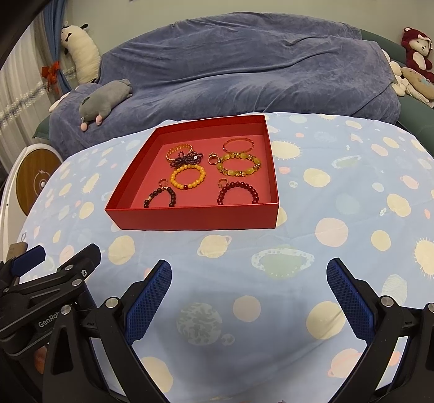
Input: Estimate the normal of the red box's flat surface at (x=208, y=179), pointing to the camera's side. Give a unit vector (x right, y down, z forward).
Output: (-0.18, -0.65, -0.74)
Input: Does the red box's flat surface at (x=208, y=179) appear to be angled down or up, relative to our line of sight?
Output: up
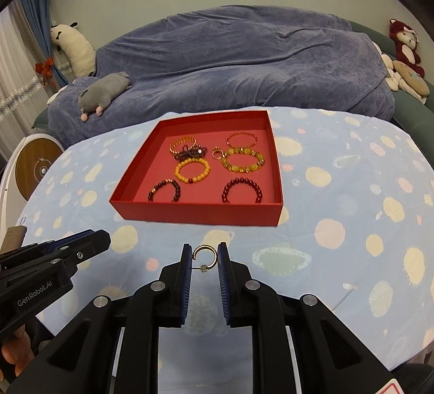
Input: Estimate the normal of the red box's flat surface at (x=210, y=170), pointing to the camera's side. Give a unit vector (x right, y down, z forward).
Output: (-0.16, -0.62, -0.77)
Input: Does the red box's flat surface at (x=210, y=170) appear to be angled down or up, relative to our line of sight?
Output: up
